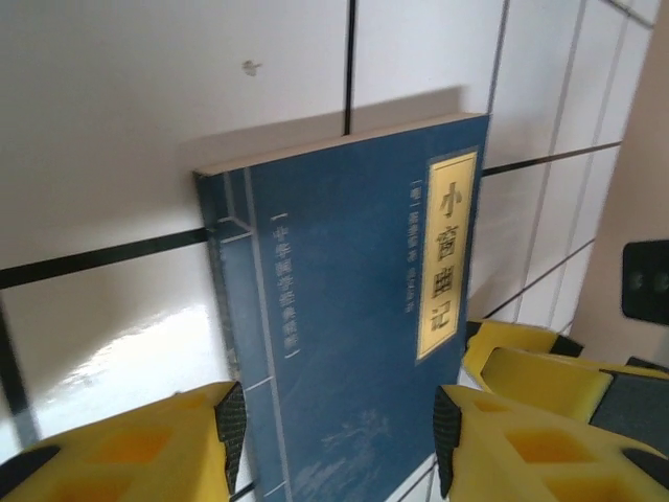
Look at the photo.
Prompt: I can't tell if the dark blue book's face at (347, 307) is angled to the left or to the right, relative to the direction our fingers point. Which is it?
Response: right

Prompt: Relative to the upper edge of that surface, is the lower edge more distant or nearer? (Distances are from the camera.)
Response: more distant

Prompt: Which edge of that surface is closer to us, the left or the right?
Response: left

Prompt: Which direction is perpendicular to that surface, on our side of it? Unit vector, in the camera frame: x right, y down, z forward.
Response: x=0.67, y=0.29, z=-0.69

